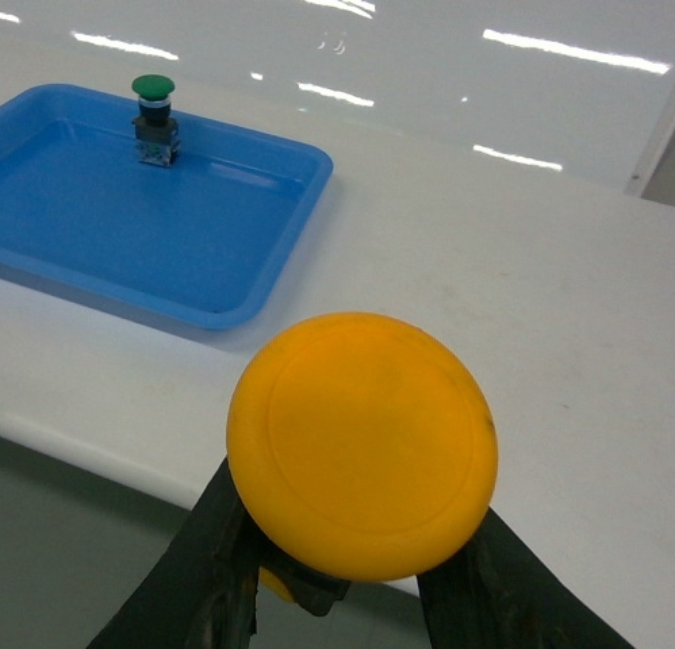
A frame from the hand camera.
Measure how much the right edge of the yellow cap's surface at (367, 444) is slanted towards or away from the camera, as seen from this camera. away by 11 deg
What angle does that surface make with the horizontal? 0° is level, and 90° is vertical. 14 deg
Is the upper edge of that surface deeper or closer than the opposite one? deeper
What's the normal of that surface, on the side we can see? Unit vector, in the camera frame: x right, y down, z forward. x=0.14, y=-0.48, z=-0.87
